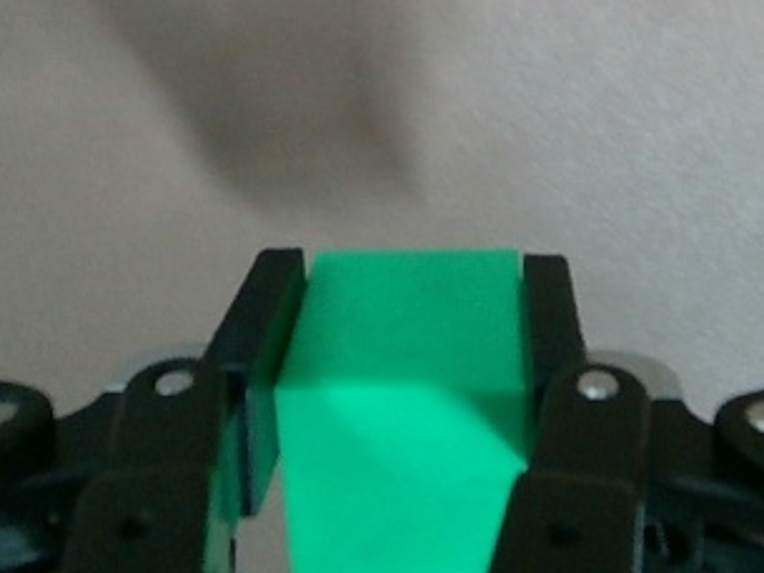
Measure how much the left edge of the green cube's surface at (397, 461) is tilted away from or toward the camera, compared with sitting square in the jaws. away by 1 degree
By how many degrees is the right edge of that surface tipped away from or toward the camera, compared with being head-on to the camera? toward by 6 degrees
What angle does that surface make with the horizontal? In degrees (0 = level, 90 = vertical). 7 degrees
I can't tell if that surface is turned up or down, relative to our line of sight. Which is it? down
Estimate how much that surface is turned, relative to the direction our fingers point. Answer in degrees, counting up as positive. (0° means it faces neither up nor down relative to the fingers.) -6
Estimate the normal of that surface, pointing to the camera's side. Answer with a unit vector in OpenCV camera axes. (-0.10, 0.47, -0.88)
